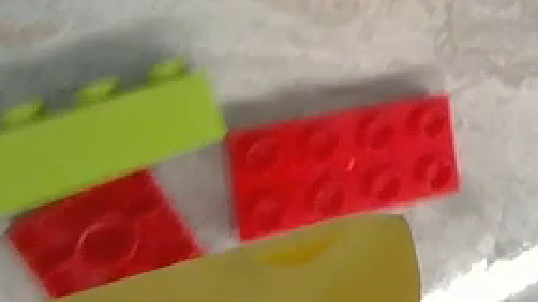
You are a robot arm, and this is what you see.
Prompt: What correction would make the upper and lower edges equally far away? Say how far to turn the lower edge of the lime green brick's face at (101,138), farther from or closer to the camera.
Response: turn it closer to the camera by 4°

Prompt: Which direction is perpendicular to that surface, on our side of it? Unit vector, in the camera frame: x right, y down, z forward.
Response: x=0.14, y=0.08, z=-0.99

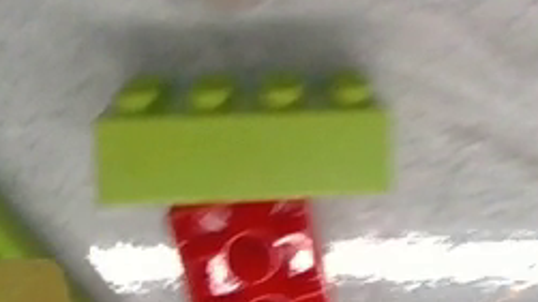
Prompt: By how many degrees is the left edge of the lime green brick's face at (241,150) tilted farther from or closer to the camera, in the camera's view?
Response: farther from the camera by 2°

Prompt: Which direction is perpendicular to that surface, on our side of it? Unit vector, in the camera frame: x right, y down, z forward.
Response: x=0.00, y=0.26, z=-0.97

